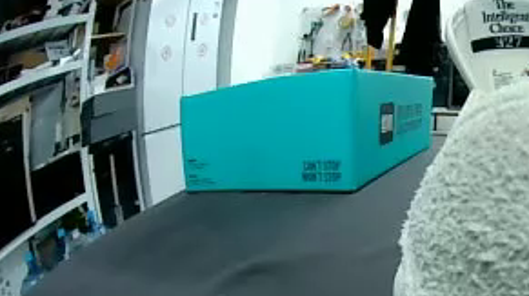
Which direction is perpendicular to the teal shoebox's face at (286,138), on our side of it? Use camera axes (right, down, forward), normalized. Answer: [-0.61, 0.17, -0.78]
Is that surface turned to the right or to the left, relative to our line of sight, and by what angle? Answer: 35° left.
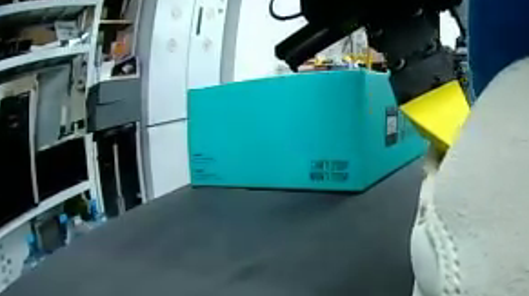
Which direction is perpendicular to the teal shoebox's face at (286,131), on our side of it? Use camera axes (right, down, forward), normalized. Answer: [-0.60, 0.15, -0.79]
